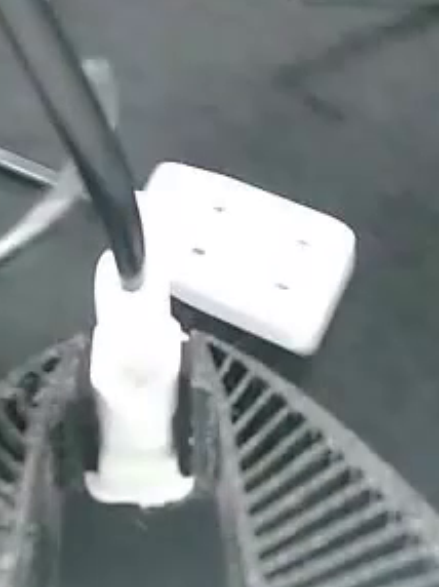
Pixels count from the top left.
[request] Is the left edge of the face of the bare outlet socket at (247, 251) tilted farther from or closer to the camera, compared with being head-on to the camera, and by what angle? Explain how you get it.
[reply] Normal (right, down, forward): x=-0.04, y=-0.30, z=-0.95
Result: 1° farther.
